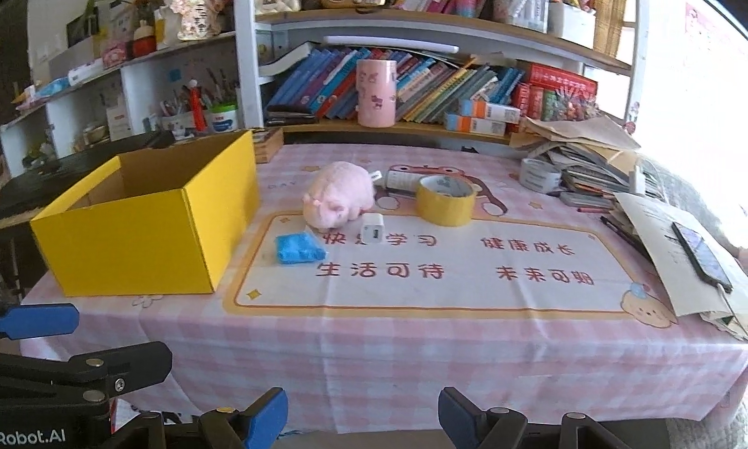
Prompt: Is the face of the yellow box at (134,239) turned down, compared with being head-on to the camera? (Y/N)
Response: Y

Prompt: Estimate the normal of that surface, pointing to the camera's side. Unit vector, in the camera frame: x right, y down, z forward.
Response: x=0.04, y=0.49, z=-0.87

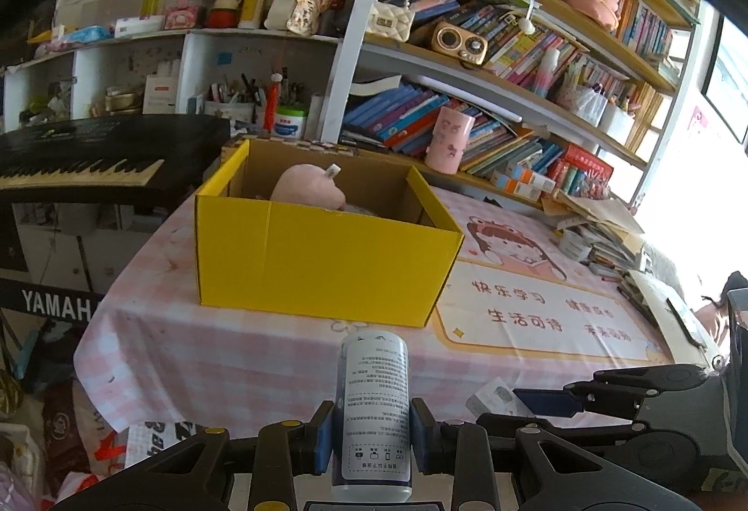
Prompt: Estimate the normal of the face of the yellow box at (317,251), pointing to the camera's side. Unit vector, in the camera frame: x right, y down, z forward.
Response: x=0.12, y=0.52, z=-0.84

